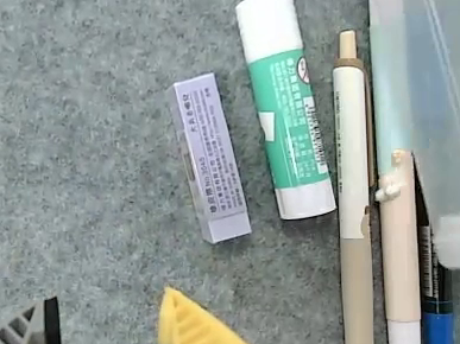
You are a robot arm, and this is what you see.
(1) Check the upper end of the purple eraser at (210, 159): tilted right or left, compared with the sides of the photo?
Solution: left
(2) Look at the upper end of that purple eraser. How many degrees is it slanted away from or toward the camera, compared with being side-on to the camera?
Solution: 3° toward
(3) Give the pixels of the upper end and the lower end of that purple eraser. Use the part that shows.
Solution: (189, 78) and (232, 239)
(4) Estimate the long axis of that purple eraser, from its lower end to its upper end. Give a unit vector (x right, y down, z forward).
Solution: [-0.26, -0.96, -0.08]
